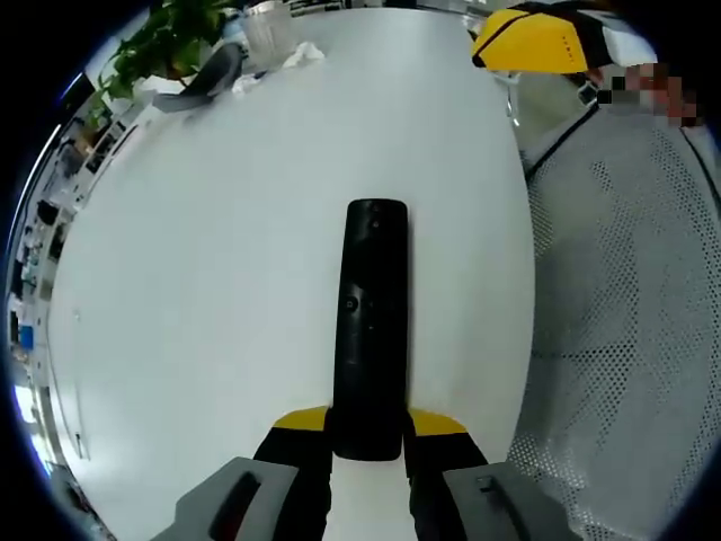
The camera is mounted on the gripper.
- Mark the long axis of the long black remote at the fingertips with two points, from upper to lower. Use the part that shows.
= (x=373, y=200) and (x=370, y=460)
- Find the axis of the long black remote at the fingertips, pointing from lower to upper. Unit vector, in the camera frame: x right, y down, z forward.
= [0.02, -0.95, 0.32]
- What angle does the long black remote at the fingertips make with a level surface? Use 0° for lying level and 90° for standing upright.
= 0°
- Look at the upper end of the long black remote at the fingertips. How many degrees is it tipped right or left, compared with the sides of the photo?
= Right by 1°
